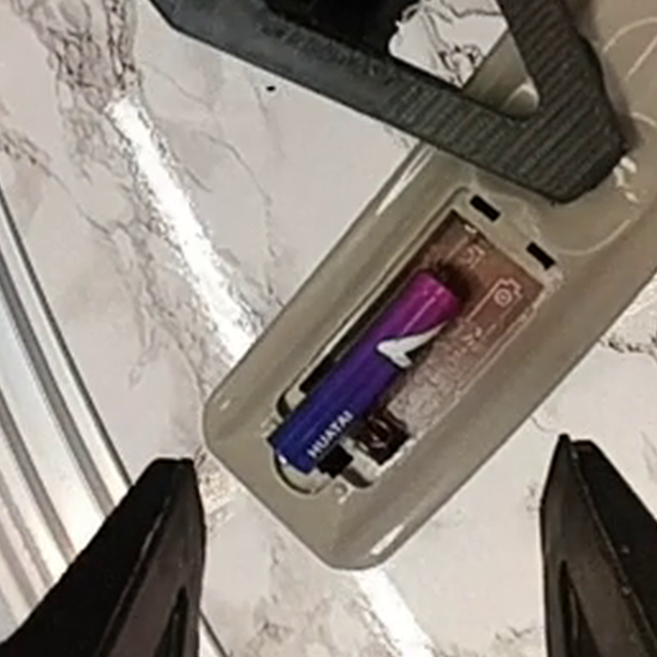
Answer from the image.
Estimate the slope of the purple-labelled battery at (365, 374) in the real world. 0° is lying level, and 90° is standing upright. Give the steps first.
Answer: Ends: upper (446, 287); lower (283, 459)
Axis, lower to upper (right, down, forward): (0.66, -0.72, -0.22)
Up: (-0.25, 0.06, -0.97)
Result: 0°
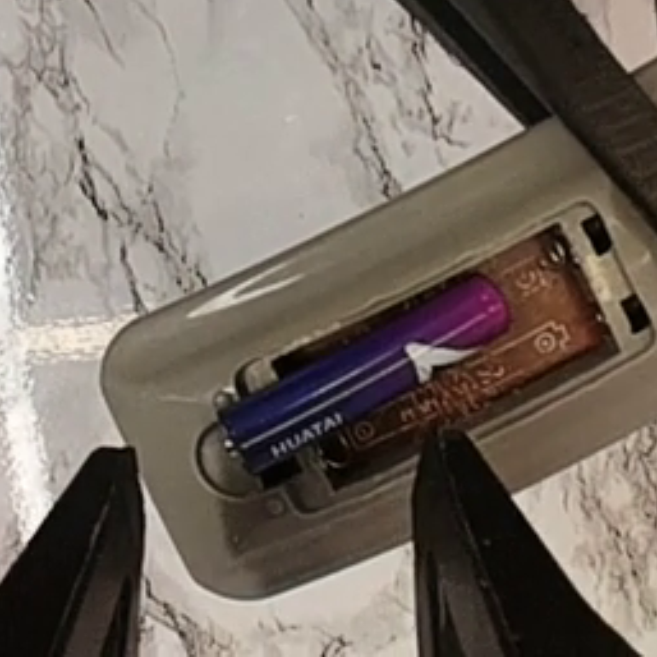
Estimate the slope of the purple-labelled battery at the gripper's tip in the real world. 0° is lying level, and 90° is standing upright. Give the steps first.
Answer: Ends: right (502, 293); left (229, 447)
Axis, left to right (right, down, forward): (0.87, -0.49, 0.06)
Up: (0.07, 0.08, -0.99)
Result: 2°
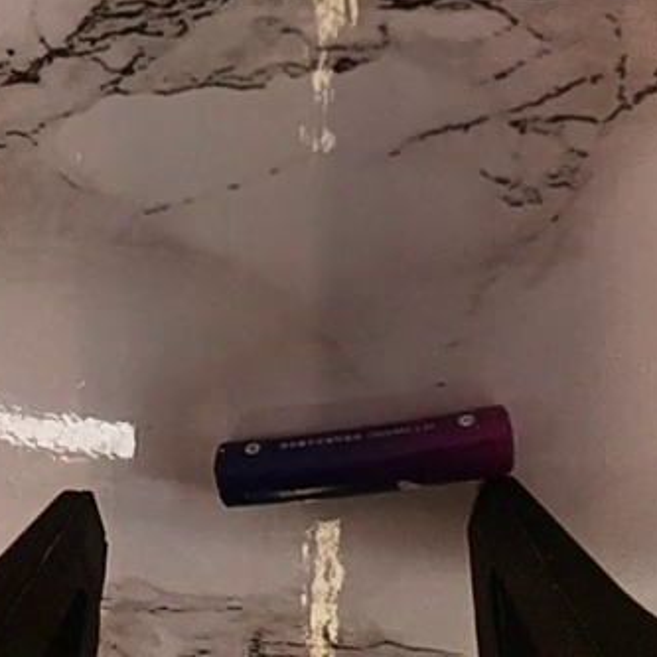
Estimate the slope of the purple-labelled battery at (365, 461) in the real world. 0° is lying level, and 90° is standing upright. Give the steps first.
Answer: Ends: right (513, 436); left (215, 477)
Axis, left to right (right, down, forward): (0.98, -0.15, -0.13)
Up: (-0.09, 0.35, -0.93)
Result: 1°
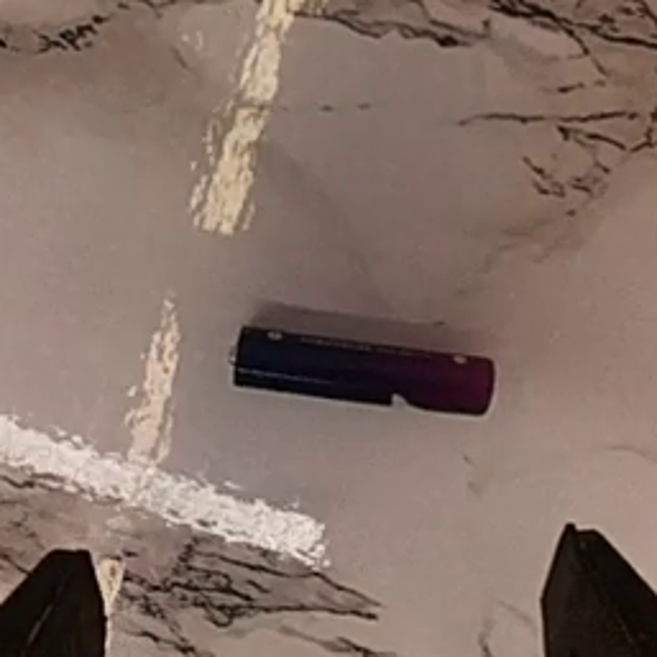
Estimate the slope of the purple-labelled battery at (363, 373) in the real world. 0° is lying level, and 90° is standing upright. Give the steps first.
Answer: Ends: right (493, 389); left (234, 355)
Axis, left to right (right, down, forward): (0.99, 0.14, 0.03)
Up: (0.00, 0.29, -0.96)
Result: 1°
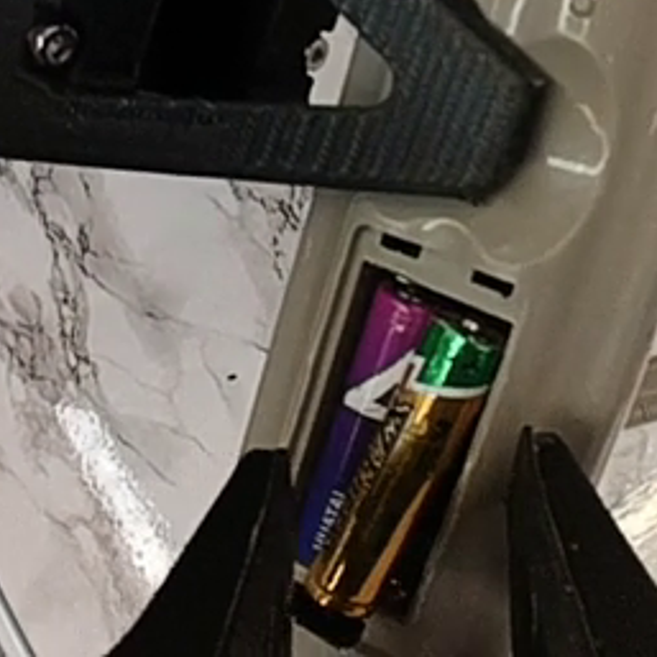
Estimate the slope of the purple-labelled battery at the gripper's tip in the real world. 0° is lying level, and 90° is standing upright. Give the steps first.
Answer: Ends: upper (409, 287); lower (298, 561)
Axis, lower to upper (right, down, forward): (0.33, -0.88, -0.33)
Up: (-0.21, -0.25, -0.95)
Result: 28°
